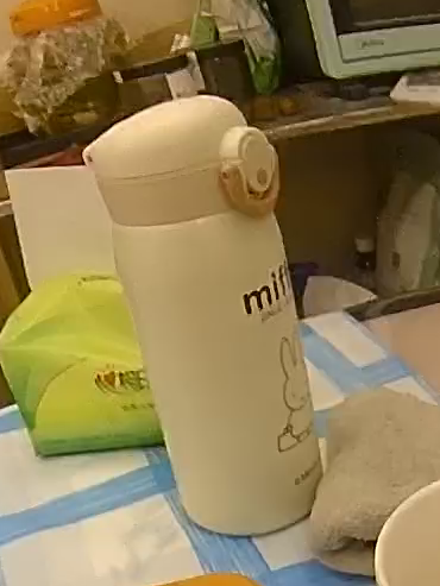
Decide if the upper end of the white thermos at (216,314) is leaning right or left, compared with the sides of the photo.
left
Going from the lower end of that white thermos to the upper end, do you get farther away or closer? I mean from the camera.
closer
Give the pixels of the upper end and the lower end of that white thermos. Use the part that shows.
(160,97) and (263,535)
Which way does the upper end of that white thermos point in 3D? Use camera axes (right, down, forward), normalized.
[-0.20, -0.92, -0.34]
